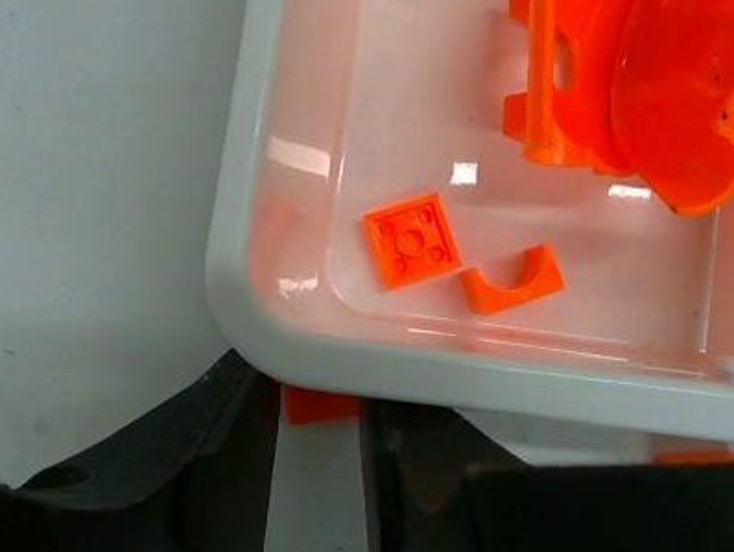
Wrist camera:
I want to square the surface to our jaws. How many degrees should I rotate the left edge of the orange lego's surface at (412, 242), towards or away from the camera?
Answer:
turn it 2 degrees towards the camera
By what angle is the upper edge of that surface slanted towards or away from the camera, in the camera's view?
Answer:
4 degrees away
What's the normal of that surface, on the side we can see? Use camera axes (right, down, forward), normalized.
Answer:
(-0.02, -0.03, -1.00)
